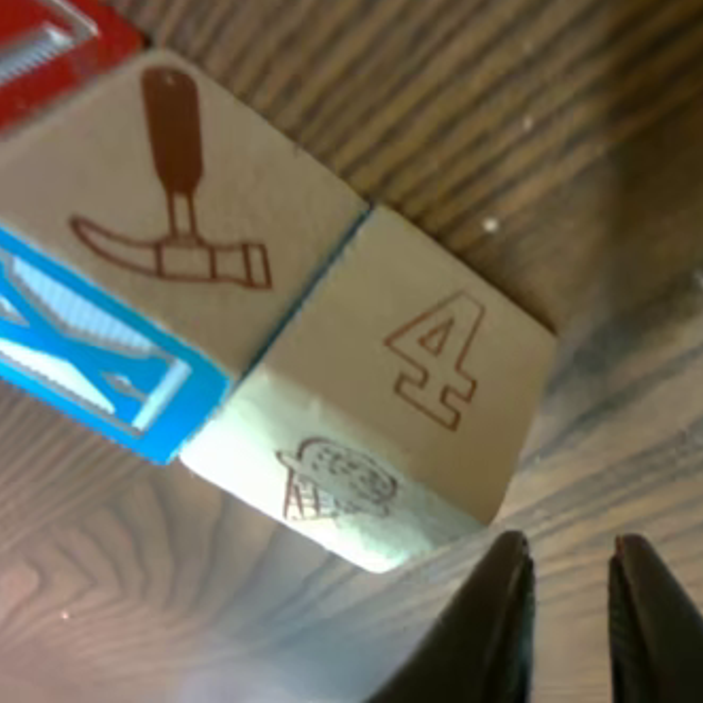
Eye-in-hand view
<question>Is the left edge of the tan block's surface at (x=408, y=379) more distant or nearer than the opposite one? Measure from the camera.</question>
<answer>Nearer.</answer>
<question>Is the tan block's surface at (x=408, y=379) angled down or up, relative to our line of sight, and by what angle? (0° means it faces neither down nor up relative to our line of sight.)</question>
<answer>22 degrees up.</answer>
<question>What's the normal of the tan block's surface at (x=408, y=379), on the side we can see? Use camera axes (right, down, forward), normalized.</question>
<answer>(0.39, -0.37, -0.85)</answer>
